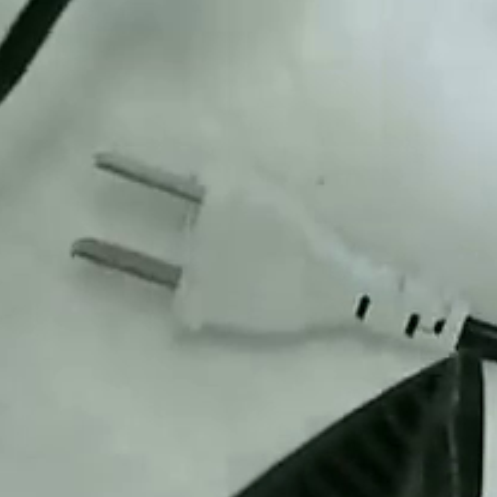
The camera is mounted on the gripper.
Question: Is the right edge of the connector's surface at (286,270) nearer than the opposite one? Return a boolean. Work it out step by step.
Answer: Normal (right, down, forward): x=-0.32, y=0.18, z=-0.93
Result: true

